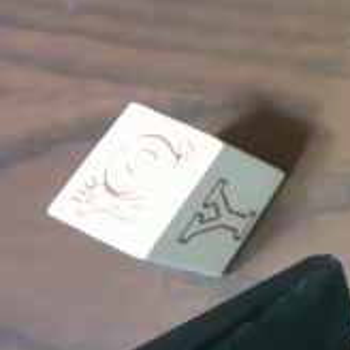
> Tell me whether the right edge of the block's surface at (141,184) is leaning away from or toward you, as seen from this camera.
toward
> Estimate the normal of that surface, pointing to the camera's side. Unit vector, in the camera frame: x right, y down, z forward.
(-0.59, -0.28, -0.76)
